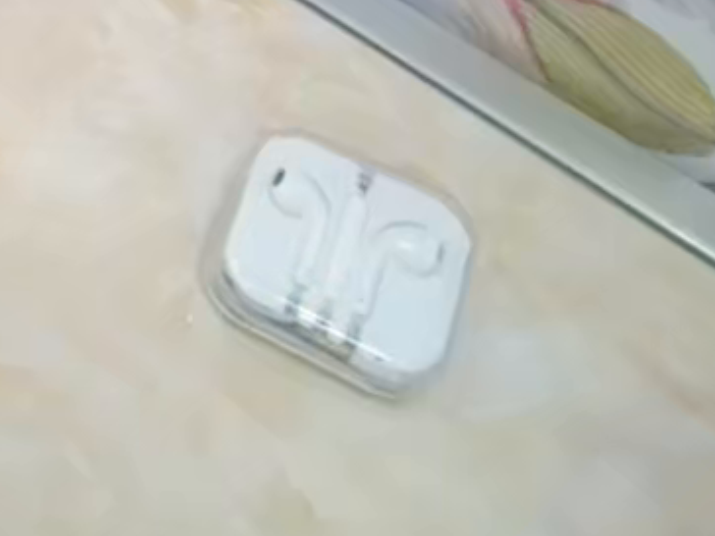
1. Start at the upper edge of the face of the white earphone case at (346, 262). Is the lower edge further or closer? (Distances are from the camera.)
closer
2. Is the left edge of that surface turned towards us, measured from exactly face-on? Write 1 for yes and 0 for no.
1
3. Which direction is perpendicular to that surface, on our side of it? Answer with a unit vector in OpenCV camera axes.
x=0.34, y=-0.46, z=-0.82
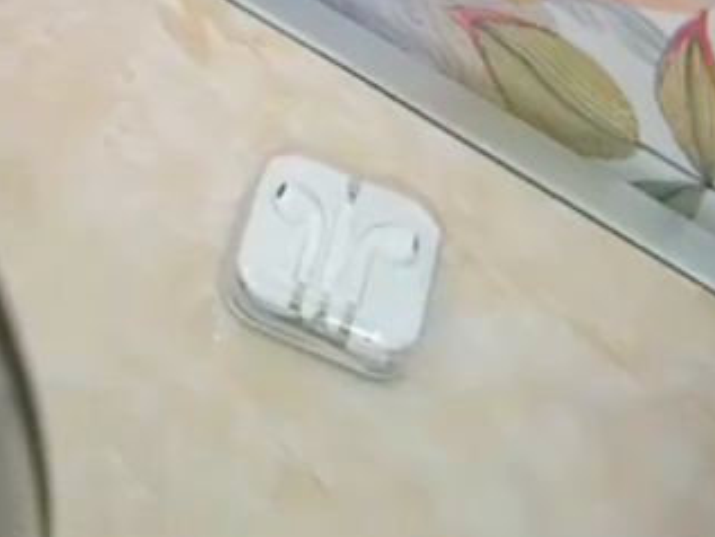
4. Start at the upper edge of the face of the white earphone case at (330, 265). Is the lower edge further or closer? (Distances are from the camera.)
closer
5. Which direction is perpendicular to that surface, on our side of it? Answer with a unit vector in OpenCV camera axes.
x=0.23, y=-0.56, z=-0.80
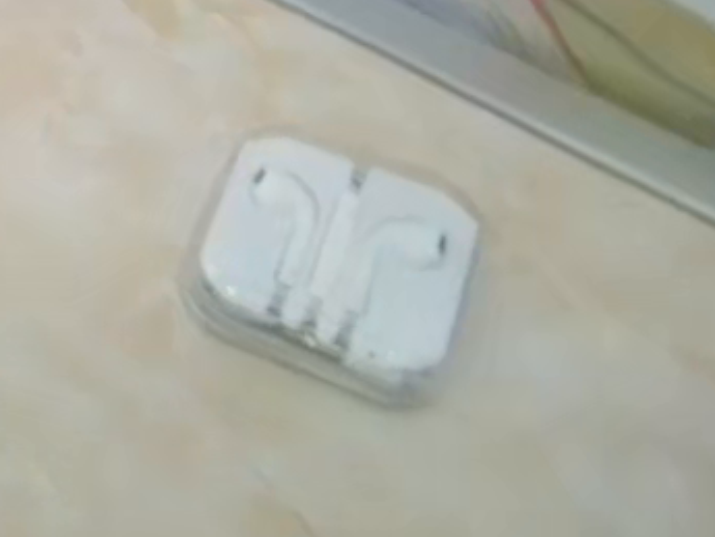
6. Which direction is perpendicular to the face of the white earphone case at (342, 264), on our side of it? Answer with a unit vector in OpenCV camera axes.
x=0.20, y=-0.57, z=-0.80
